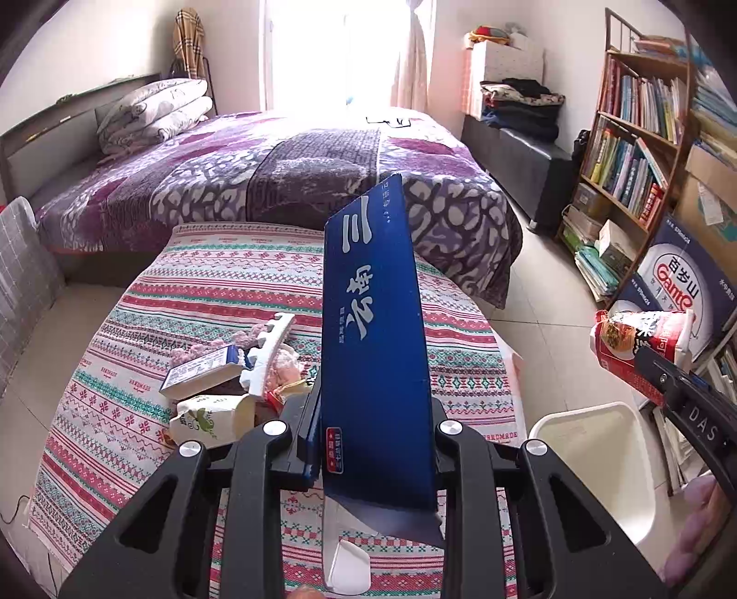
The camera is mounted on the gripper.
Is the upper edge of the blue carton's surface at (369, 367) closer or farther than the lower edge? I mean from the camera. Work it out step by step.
Normal (right, down, forward): [-0.54, -0.31, -0.78]
Result: Farther.
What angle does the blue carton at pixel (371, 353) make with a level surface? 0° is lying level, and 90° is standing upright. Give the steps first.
Ends: upper (360, 176); lower (380, 529)
Axis, lower to upper (right, down, forward): [-0.05, -0.91, 0.40]
Up: [0.05, -0.70, -0.71]
Result: 20 degrees.
